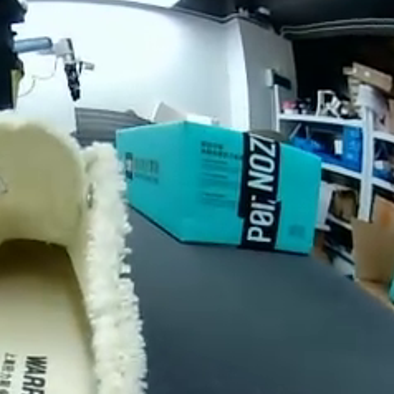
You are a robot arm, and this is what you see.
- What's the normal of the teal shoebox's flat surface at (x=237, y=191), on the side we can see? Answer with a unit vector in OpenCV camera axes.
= (0.41, 0.18, -0.89)
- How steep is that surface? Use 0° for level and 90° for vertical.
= 88°
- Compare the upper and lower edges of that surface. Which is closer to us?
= upper
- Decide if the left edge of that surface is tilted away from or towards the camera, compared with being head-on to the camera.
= towards
